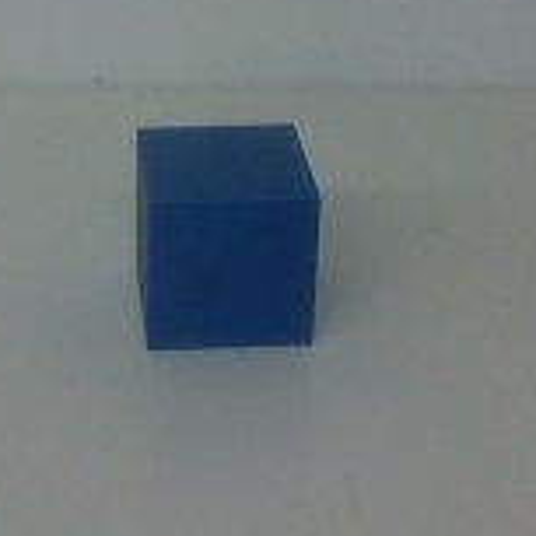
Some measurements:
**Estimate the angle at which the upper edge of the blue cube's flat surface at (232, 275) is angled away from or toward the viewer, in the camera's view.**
39° toward

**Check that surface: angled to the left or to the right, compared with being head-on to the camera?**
right

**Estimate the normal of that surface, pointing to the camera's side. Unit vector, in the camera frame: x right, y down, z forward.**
(0.17, 0.61, -0.77)

